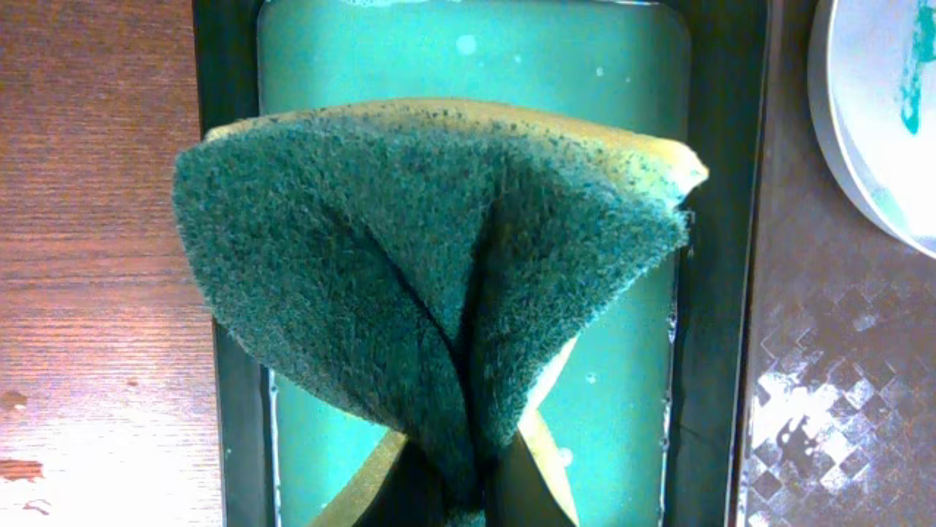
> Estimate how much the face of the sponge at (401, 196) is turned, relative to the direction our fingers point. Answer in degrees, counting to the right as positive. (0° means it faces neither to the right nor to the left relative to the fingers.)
-2
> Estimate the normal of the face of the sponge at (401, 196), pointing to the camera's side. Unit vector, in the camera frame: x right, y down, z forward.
x=-0.04, y=0.26, z=-0.97
